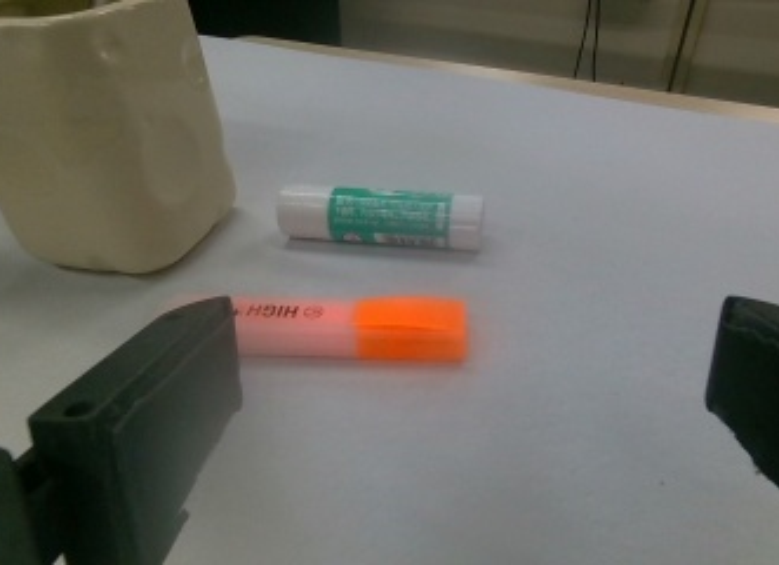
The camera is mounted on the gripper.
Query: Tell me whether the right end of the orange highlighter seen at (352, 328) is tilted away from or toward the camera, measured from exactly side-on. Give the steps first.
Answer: Ends: right (467, 329); left (230, 327)
Axis, left to right (right, down, forward): (0.99, 0.00, -0.13)
Result: Toward
